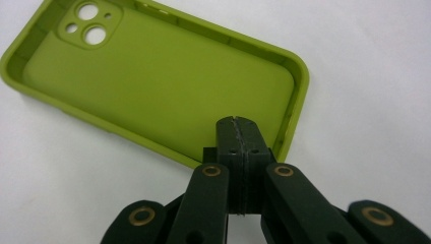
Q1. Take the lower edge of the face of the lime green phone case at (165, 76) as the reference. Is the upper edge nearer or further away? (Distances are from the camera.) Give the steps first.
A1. Normal (right, down, forward): (0.03, -0.22, -0.97)
Result: Further away.

